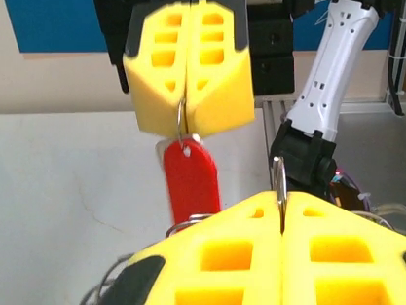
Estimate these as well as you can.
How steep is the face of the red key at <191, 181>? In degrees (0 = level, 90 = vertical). 78°
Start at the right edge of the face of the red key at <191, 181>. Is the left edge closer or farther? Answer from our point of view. Farther
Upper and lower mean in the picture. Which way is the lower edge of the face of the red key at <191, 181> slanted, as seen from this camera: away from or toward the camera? Away from the camera
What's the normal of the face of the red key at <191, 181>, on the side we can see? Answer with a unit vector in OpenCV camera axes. (-0.44, 0.43, -0.79)
